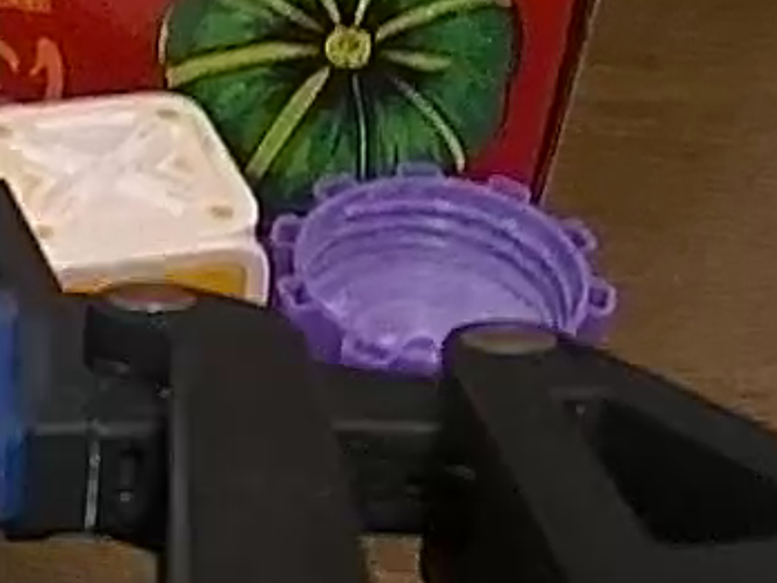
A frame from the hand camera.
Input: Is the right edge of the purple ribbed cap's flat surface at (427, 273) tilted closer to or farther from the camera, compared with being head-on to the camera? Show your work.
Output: Normal (right, down, forward): x=0.18, y=-0.74, z=-0.65
Result: Farther
